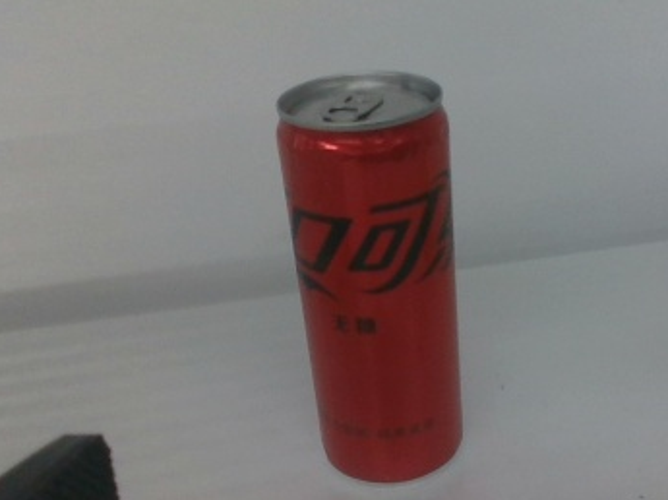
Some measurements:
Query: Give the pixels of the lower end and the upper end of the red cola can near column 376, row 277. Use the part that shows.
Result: column 396, row 481 and column 355, row 74
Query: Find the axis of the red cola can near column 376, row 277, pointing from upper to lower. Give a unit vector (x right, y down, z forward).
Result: x=0.11, y=0.88, z=0.47
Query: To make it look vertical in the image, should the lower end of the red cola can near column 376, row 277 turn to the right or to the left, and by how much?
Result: turn it to the left by 6 degrees
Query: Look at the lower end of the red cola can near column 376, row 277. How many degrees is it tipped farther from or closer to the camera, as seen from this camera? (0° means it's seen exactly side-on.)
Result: farther from the camera by 32 degrees
